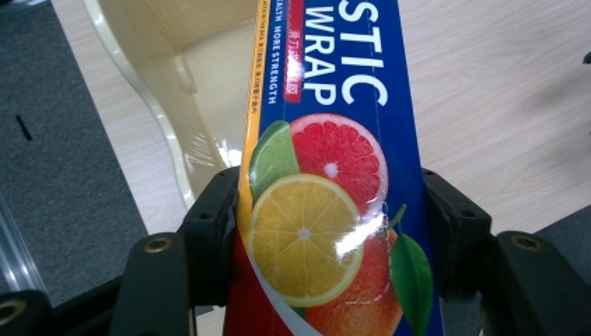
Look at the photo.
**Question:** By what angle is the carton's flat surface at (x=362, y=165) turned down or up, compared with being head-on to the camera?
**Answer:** 21° up

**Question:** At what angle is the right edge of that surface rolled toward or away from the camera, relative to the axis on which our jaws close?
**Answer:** 1° away from the camera

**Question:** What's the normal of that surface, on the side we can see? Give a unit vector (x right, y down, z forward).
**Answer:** x=0.03, y=-0.34, z=-0.94

